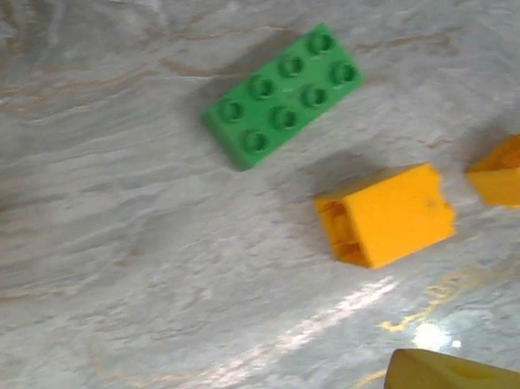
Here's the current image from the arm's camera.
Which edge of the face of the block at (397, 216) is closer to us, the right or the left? left
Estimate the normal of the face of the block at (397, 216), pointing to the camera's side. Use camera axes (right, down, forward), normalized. x=0.29, y=-0.04, z=-0.96
